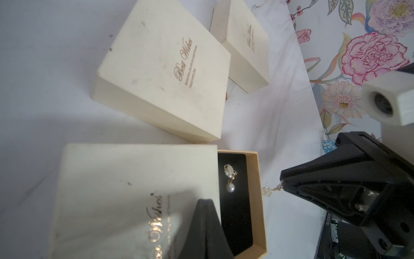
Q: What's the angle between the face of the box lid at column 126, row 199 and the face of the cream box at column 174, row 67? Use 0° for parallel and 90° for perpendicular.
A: 0°.
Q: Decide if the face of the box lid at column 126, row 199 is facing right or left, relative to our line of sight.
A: Right.
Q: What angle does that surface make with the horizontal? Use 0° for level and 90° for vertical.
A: 1°.
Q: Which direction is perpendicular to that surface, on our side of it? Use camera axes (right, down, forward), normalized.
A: (0.64, -0.18, -0.75)
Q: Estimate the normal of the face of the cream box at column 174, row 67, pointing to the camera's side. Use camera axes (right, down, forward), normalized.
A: (0.64, -0.18, -0.75)
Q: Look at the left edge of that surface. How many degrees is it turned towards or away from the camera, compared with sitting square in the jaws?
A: Towards by 39°.
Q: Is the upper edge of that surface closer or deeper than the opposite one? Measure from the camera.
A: Deeper.
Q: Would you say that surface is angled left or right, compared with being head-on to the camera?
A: Right.
